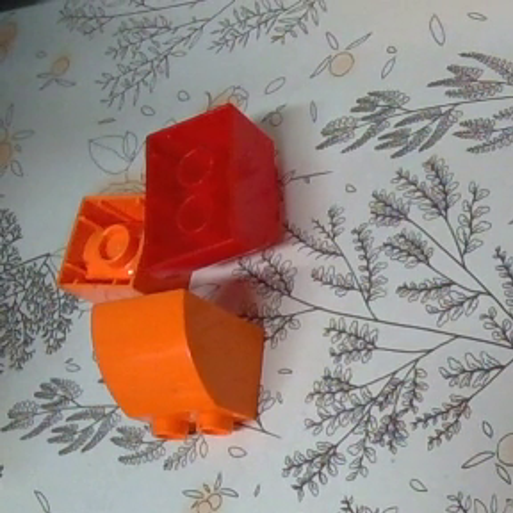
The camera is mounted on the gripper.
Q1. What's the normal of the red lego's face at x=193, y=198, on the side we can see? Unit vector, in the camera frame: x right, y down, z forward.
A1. (-0.64, -0.40, -0.66)

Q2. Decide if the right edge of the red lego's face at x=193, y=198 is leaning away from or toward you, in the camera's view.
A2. toward

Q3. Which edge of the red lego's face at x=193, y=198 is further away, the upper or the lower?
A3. upper

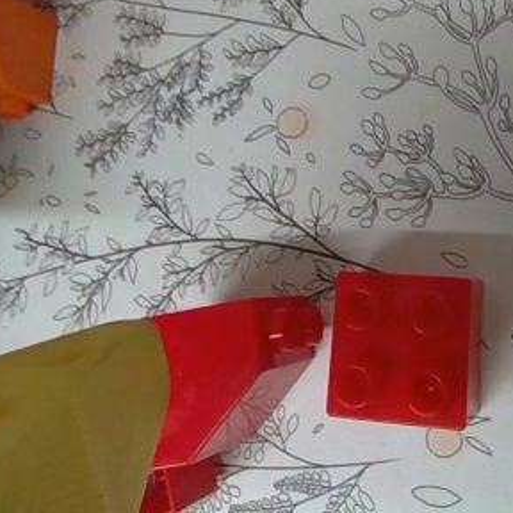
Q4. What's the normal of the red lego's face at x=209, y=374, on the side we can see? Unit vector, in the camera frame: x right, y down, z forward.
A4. (-0.39, -0.03, -0.92)

